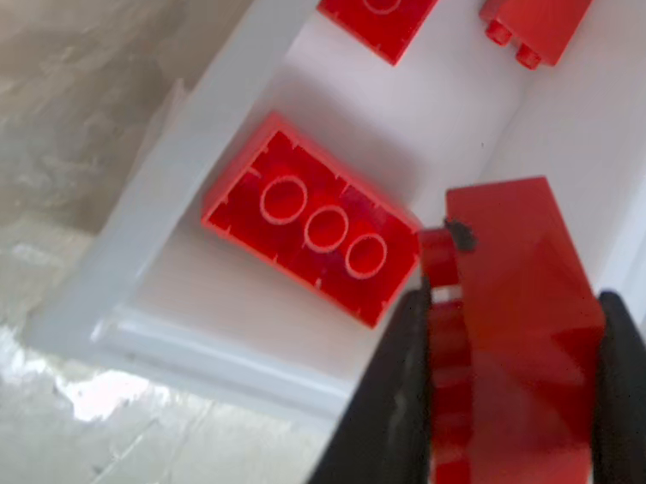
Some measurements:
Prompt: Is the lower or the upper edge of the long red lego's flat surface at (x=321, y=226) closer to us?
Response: Upper.

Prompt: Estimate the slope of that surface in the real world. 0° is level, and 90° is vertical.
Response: 2°.

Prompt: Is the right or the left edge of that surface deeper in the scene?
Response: Right.

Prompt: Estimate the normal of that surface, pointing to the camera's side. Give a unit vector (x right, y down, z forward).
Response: [0.16, 0.37, -0.92]

